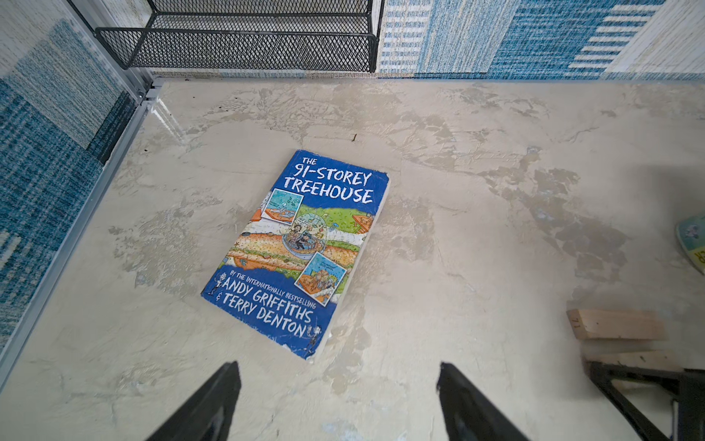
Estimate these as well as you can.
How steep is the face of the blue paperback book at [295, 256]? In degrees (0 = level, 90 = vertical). 6 deg
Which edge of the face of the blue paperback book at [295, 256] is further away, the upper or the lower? upper
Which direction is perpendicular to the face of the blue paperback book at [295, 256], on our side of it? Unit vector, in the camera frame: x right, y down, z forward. [-0.05, -0.50, -0.87]
